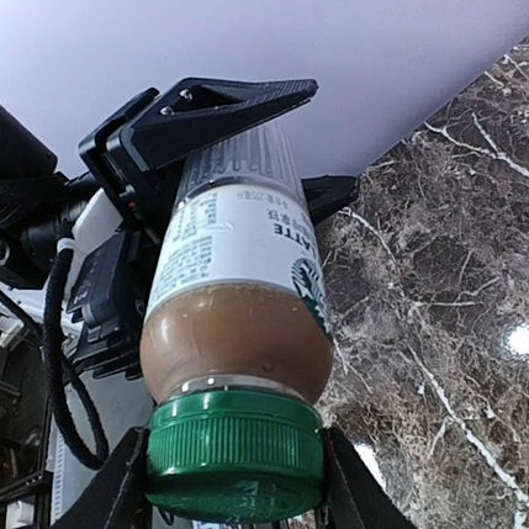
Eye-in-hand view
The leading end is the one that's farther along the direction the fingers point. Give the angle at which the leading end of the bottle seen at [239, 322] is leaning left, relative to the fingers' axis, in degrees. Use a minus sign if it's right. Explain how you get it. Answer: Ends: upper [242, 121]; lower [235, 522]
Axis, lower to upper (right, down, forward): [-0.03, -0.74, 0.68]
Fingers: [-0.06, -0.49, 0.87]
Result: -1
